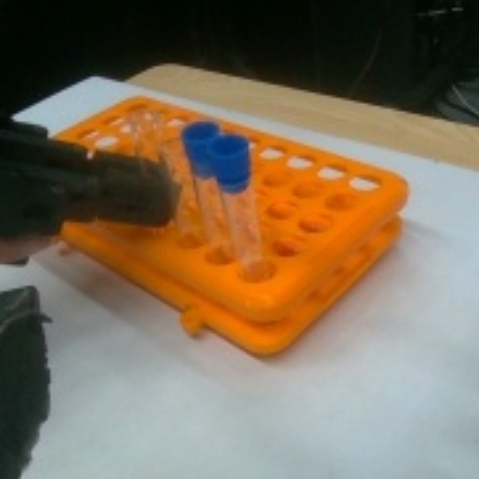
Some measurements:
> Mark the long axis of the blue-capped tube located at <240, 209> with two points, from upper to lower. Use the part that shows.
<225, 134> and <254, 281>
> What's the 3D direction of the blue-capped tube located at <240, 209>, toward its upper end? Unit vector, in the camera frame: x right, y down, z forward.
(-0.15, -0.72, -0.68)
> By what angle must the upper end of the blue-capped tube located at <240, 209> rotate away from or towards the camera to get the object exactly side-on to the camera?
turn it 41° away from the camera
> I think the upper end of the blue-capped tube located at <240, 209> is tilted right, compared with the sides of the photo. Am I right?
no
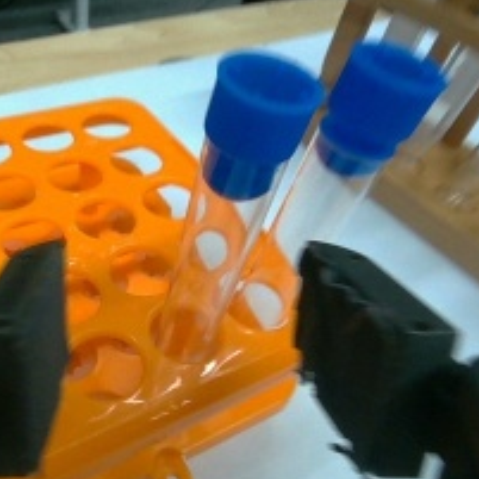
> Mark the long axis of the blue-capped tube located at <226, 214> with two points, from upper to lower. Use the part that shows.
<275, 55> and <181, 362>
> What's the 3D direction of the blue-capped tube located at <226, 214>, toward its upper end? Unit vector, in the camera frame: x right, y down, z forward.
(0.23, -0.69, -0.69)
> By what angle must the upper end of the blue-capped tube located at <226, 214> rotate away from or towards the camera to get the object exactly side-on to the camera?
turn it 46° away from the camera
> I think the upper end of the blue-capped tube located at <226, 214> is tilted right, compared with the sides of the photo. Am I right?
yes
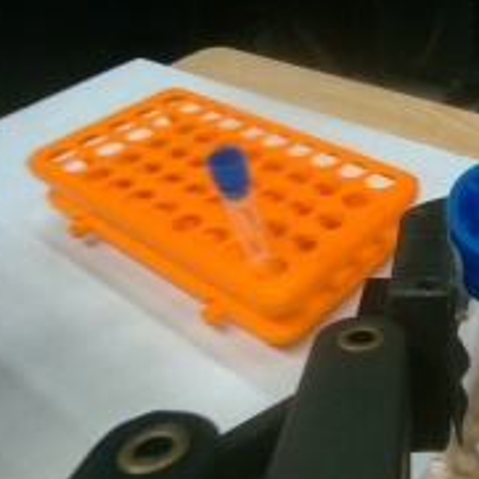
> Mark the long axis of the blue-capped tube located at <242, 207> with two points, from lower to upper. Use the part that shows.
<262, 266> and <221, 147>
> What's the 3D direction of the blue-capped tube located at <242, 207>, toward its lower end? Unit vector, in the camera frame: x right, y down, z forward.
(0.25, 0.68, 0.69)
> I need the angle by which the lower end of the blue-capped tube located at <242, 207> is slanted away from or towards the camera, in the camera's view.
42° away from the camera
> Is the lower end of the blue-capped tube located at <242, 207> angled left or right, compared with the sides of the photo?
right
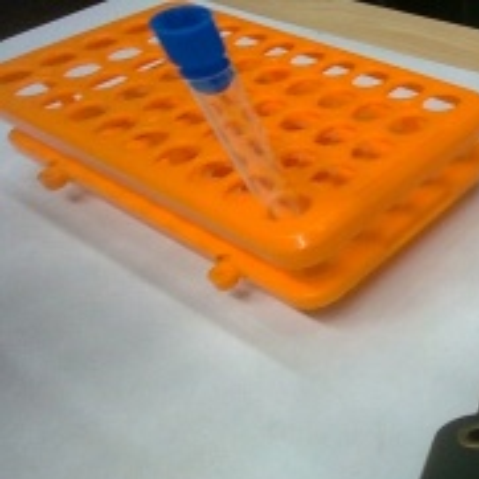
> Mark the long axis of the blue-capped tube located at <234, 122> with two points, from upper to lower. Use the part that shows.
<173, 7> and <285, 219>
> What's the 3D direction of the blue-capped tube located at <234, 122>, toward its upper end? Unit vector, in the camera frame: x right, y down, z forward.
(-0.37, -0.67, -0.65)
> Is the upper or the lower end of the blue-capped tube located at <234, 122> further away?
the lower end
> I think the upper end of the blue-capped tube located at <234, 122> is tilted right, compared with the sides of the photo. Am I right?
no
